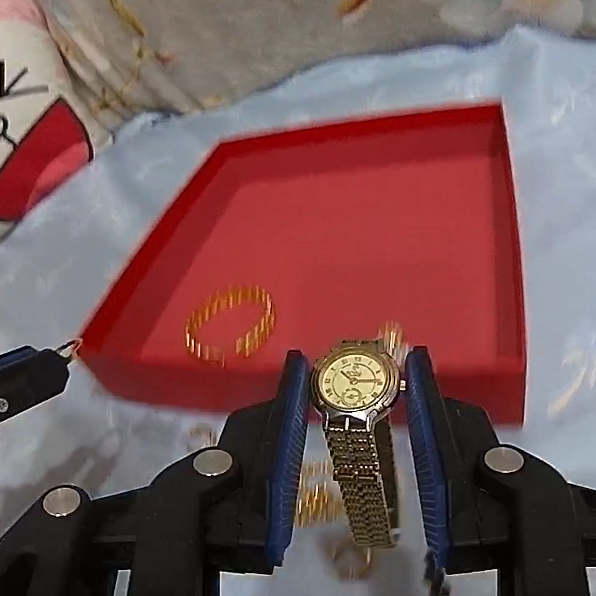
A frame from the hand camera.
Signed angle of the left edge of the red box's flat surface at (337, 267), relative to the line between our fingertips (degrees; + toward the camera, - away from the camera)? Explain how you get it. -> Normal (right, down, forward): [-0.31, -0.68, -0.66]
Line between the fingertips: [0.99, 0.01, -0.12]
Result: -14
